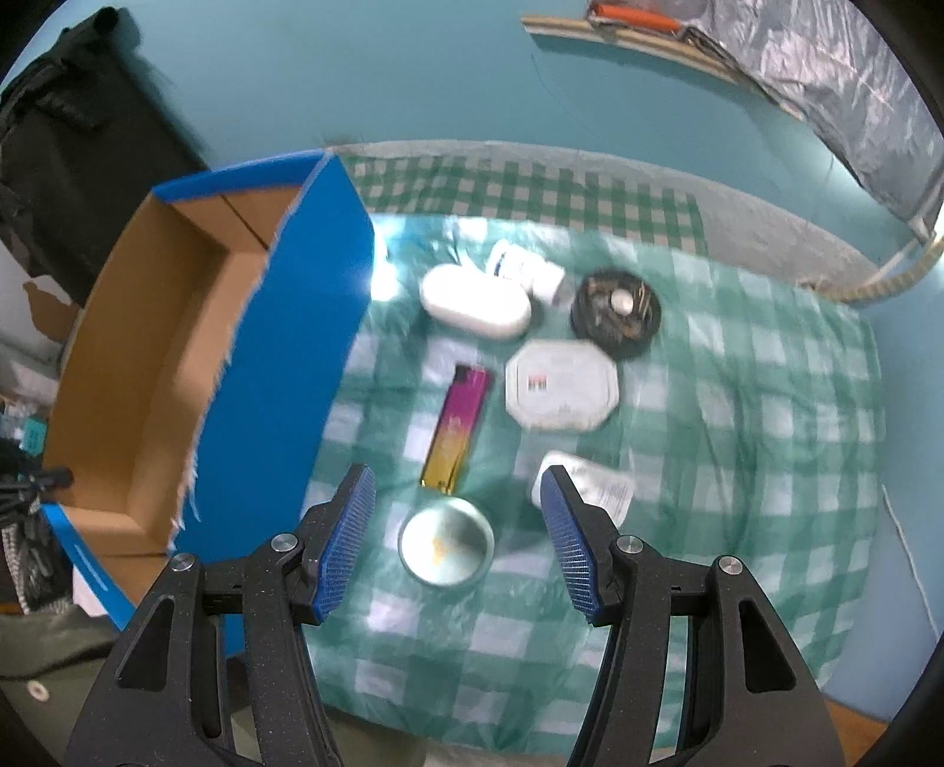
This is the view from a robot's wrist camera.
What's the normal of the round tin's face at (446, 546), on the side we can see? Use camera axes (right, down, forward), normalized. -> [-0.07, -0.31, -0.95]
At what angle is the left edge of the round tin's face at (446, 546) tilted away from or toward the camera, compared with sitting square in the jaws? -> 7° away
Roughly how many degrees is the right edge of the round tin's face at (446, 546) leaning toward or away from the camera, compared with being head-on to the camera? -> 8° toward
